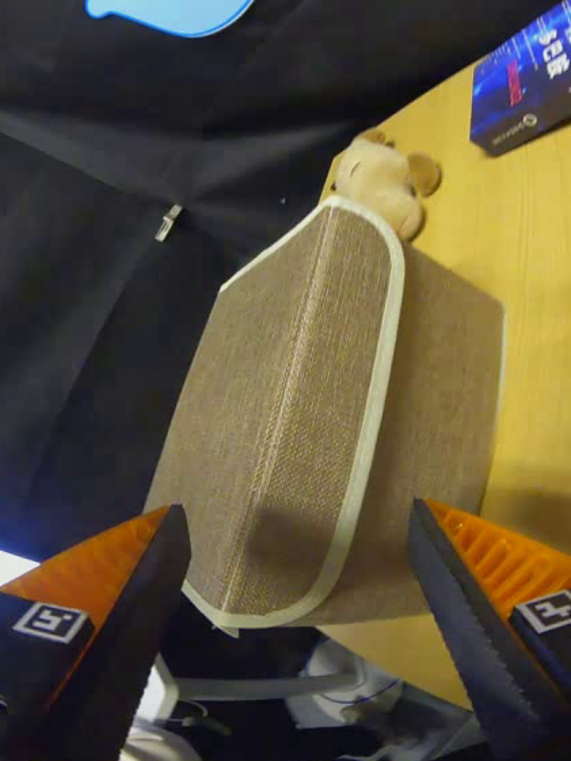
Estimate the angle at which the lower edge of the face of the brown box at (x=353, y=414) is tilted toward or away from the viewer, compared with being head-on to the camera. Toward by 2 degrees.
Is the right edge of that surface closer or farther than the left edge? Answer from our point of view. Farther.
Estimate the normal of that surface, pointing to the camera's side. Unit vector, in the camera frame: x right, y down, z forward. x=0.51, y=-0.09, z=-0.85
